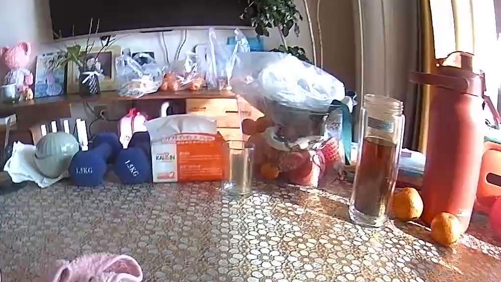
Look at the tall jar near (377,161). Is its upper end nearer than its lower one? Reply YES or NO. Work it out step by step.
Ends: upper (384,96); lower (365,226)
Axis, lower to upper (right, down, forward): [0.04, -0.96, -0.26]
Result: YES
